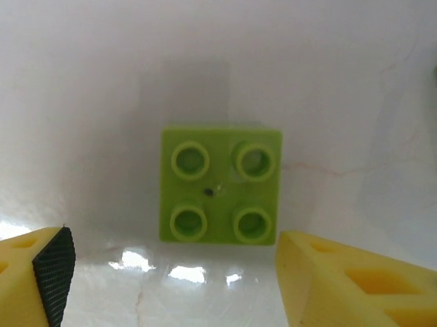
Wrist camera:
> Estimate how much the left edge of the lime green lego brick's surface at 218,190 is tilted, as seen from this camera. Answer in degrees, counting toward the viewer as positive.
5
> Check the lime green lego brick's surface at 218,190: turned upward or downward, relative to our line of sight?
downward
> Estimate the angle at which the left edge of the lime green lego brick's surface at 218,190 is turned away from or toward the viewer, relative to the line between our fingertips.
away from the viewer by 3 deg
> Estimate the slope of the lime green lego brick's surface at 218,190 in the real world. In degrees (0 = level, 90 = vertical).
2 deg
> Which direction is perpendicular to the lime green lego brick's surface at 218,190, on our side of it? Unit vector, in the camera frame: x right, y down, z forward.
x=0.08, y=0.20, z=-0.98
